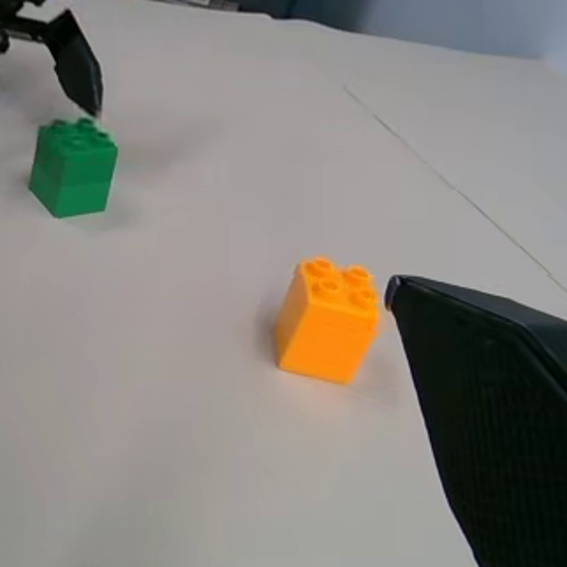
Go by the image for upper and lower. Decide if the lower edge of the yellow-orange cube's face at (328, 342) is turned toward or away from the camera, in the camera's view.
Away
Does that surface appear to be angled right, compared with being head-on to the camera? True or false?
True
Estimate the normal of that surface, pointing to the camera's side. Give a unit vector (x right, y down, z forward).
[0.08, 0.56, -0.82]
